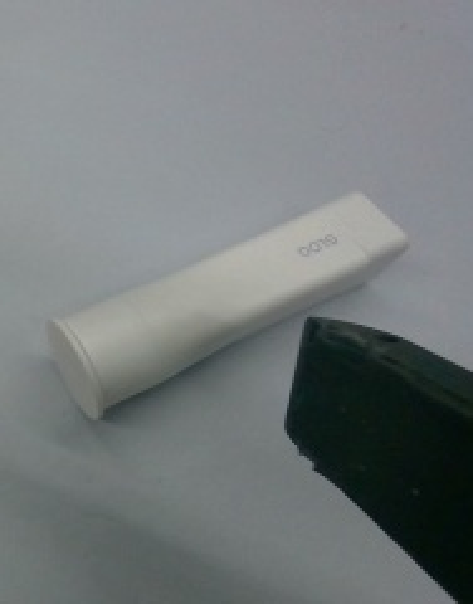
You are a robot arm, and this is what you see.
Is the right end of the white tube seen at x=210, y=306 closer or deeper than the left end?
deeper

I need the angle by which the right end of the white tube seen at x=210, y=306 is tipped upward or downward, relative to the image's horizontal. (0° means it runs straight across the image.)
26 degrees upward

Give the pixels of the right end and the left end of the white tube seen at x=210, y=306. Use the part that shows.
x=394, y=217 and x=62, y=378

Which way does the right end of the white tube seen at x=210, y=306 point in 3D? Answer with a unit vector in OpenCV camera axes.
[0.77, -0.42, 0.48]

